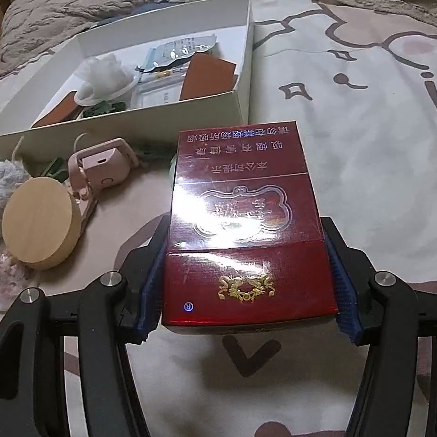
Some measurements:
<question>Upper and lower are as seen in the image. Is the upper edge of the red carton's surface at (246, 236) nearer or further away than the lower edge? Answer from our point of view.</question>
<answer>Further away.</answer>
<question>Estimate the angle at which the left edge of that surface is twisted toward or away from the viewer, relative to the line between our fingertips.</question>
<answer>3° away.</answer>
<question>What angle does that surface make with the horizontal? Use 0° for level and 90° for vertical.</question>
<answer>6°.</answer>
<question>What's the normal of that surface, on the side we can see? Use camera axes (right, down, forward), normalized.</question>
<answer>(-0.13, -0.51, -0.85)</answer>
